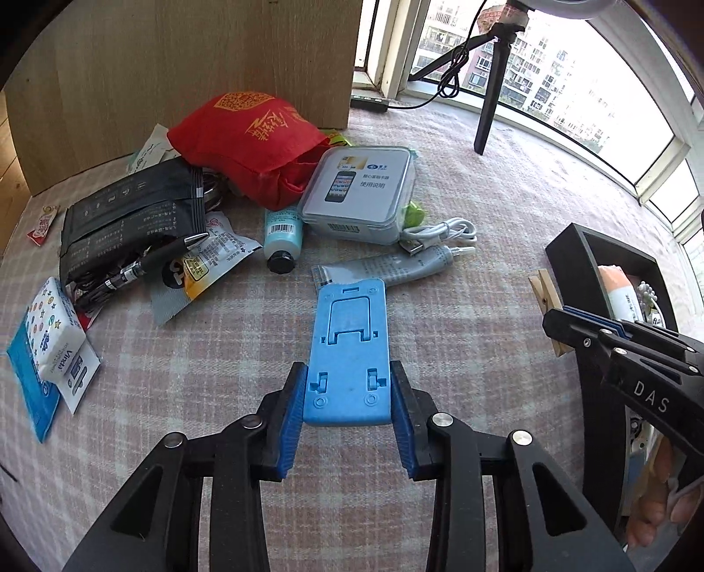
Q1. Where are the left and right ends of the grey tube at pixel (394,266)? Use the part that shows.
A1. (313,279) and (474,255)

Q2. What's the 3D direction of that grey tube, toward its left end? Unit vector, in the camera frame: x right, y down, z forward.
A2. (-0.98, 0.16, -0.08)

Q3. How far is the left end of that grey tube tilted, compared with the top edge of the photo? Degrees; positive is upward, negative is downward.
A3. -9

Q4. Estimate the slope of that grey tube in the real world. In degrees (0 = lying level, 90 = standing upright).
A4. 7°

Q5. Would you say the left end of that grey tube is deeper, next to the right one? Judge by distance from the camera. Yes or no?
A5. no

